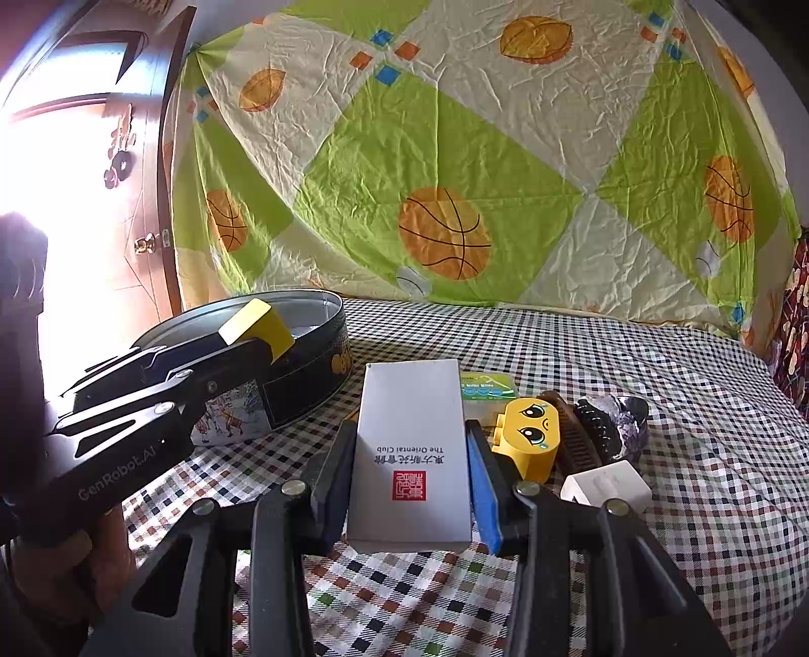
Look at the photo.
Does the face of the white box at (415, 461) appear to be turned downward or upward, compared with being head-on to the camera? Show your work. Normal (right, down, forward): [-0.07, -0.72, -0.69]
Result: Upward
